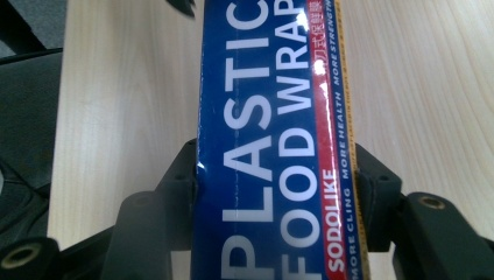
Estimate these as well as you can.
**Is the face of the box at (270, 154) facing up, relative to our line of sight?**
yes

